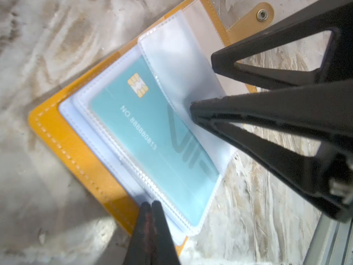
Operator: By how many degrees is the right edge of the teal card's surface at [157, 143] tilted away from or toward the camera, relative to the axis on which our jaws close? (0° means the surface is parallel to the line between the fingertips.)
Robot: 32 degrees away
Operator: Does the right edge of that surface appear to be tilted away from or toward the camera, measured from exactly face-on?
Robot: away
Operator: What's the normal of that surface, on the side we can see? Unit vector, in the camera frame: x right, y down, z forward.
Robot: (0.65, -0.11, -0.75)
